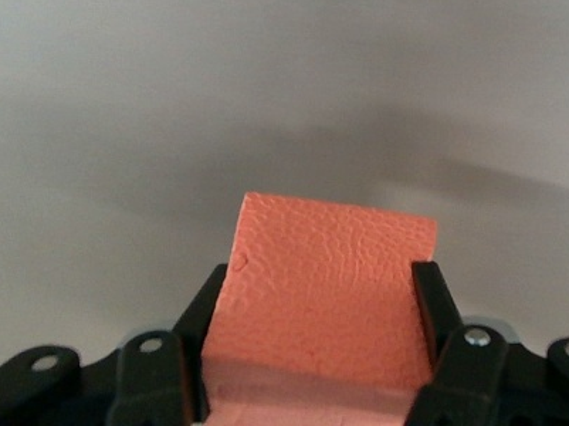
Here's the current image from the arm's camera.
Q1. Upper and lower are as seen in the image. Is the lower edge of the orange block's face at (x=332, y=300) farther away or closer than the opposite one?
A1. Closer

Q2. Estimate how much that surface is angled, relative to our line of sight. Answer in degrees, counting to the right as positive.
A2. 4

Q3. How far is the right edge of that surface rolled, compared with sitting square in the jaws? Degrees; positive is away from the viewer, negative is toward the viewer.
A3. 6

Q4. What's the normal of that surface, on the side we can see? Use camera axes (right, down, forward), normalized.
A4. [0.01, -0.72, -0.70]

